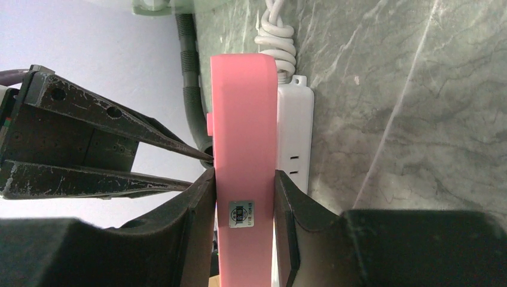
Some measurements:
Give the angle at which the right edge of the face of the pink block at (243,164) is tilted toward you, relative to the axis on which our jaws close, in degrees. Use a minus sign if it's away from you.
-5
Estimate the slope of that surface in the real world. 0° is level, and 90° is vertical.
73°
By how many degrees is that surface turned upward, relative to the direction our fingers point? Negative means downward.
31
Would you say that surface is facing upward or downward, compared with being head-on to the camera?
down
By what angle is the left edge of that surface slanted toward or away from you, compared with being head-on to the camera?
toward by 1°
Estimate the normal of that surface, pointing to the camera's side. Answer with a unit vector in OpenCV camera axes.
x=0.06, y=0.32, z=-0.95
